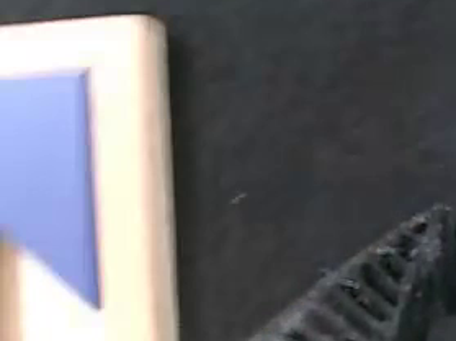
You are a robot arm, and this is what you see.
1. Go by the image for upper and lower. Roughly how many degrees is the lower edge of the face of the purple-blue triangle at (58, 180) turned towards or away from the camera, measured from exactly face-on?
Towards by 1 degree.
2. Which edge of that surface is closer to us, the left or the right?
Right.
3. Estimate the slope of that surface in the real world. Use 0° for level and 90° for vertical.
1 degree.
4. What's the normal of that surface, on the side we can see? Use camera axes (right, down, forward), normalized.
x=-0.38, y=-0.02, z=-0.92
